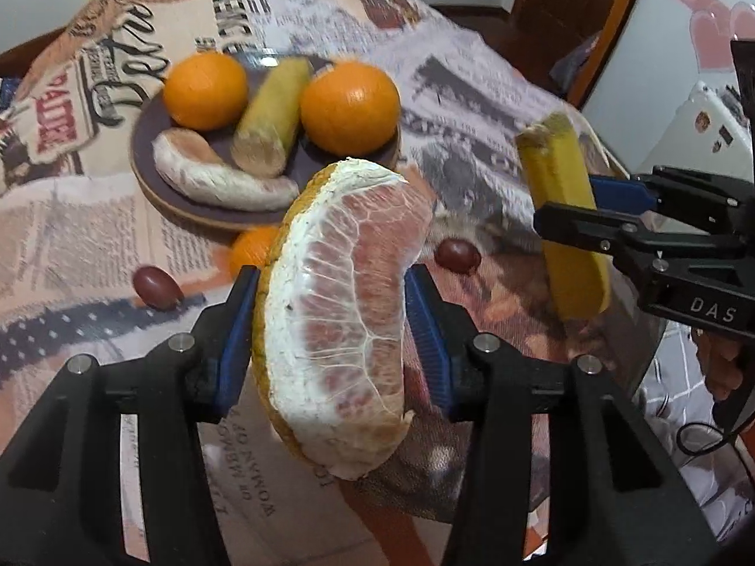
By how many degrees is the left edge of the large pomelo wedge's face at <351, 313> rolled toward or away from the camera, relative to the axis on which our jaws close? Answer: 29° toward the camera.
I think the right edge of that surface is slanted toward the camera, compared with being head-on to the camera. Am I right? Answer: No.
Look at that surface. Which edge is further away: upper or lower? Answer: The upper edge.
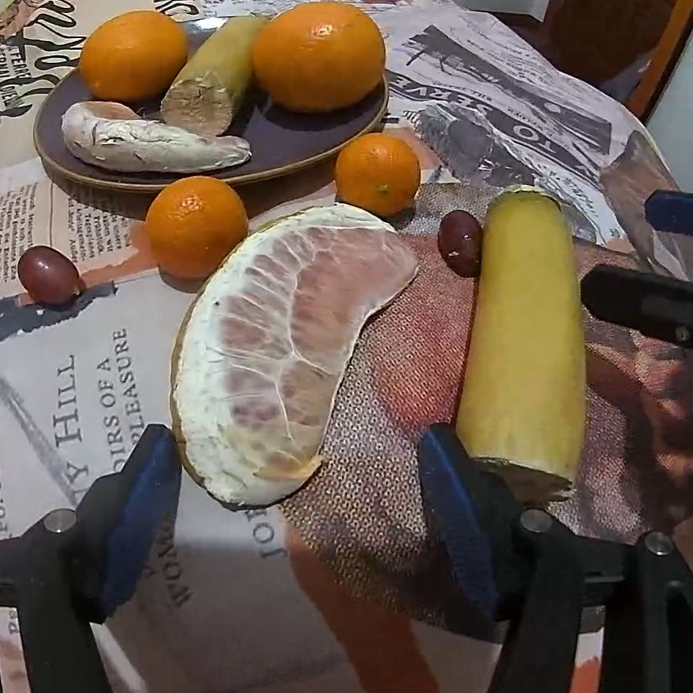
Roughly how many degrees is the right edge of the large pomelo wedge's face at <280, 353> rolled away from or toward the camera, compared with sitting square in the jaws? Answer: 20° away from the camera.
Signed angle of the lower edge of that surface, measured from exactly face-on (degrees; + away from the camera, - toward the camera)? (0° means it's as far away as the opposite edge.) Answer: -22
